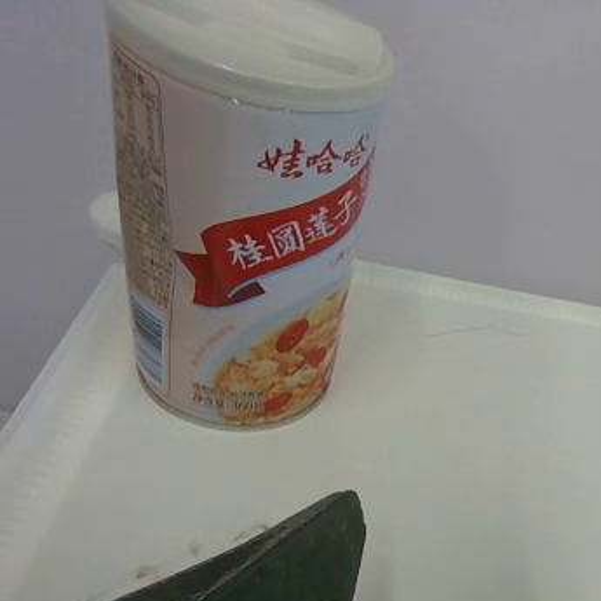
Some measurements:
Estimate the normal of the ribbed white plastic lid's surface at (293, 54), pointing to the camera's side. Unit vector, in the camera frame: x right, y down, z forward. x=0.12, y=-0.66, z=-0.74
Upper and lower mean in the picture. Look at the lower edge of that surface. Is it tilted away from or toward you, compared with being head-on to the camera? Toward.
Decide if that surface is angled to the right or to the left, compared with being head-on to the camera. Right.
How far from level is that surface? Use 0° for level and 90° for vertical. 11 degrees.
